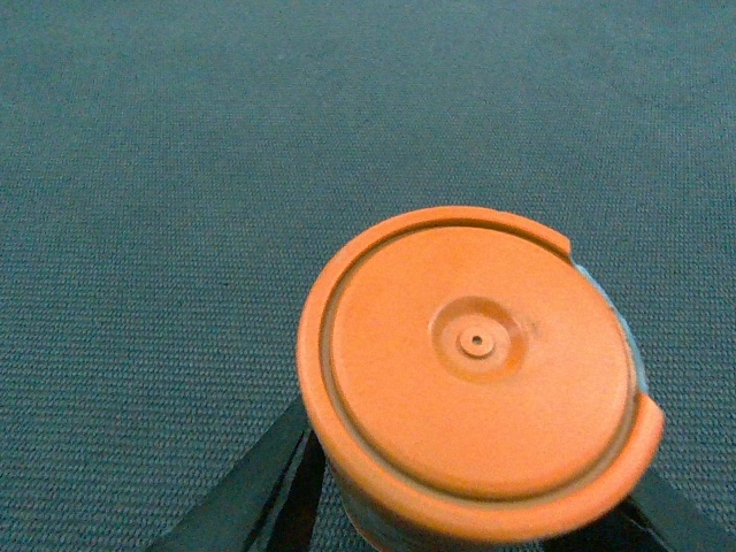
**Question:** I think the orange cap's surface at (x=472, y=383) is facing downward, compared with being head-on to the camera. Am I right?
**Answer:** Nope.

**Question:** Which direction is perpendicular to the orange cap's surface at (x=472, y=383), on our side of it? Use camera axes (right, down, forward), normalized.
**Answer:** x=0.01, y=-0.46, z=-0.89

